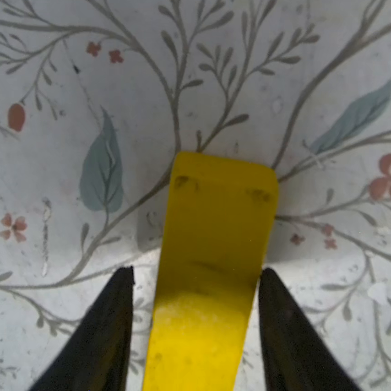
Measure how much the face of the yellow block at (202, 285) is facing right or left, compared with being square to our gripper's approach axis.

2° left

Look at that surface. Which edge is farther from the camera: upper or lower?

the lower edge

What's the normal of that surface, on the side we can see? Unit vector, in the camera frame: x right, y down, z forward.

(-0.05, 0.45, -0.89)

